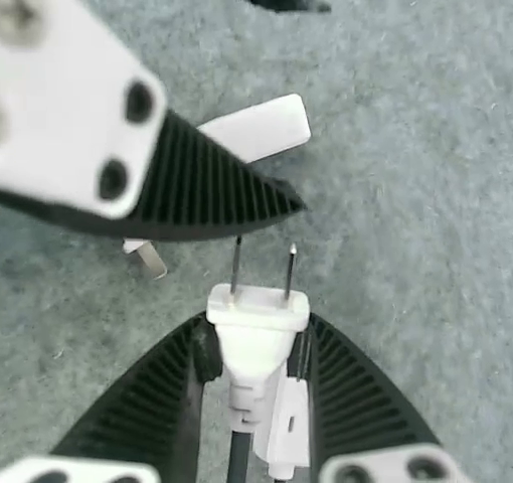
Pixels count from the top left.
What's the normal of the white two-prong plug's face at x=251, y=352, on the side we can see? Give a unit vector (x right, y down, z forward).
x=-0.01, y=0.09, z=-1.00
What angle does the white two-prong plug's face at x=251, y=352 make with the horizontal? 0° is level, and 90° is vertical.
15 degrees
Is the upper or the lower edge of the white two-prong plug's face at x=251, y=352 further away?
lower
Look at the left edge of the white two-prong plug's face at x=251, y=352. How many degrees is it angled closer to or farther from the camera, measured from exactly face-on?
1 degree farther
